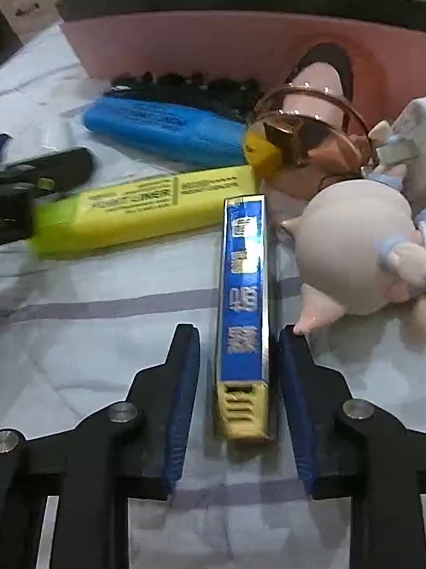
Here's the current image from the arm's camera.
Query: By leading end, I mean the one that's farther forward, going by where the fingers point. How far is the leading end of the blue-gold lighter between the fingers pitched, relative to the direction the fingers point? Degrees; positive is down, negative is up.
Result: -43
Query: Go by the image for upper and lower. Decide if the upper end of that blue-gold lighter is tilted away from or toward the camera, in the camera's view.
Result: Away.
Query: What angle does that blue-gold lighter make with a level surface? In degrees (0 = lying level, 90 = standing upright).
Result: 1°.
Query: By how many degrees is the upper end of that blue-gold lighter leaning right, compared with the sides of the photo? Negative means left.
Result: 1
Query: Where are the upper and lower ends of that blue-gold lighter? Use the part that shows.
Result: 247,195 and 241,440
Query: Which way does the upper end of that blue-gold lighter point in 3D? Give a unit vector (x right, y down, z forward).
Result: (0.06, -0.90, 0.43)
